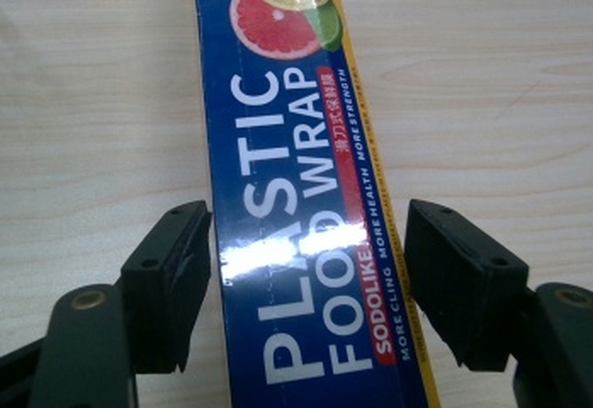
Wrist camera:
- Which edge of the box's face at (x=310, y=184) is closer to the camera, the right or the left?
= left
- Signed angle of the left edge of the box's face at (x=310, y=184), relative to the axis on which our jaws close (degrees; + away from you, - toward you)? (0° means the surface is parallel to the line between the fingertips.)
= -6
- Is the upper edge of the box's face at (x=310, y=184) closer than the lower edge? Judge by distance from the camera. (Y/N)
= N
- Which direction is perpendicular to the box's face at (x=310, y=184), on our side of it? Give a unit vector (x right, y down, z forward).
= x=0.16, y=-0.34, z=-0.93
